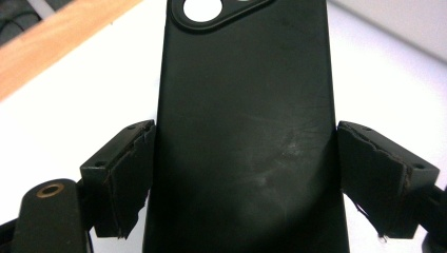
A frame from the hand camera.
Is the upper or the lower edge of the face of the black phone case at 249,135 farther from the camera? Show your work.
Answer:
Normal (right, down, forward): x=-0.09, y=-0.20, z=-0.97
Result: upper
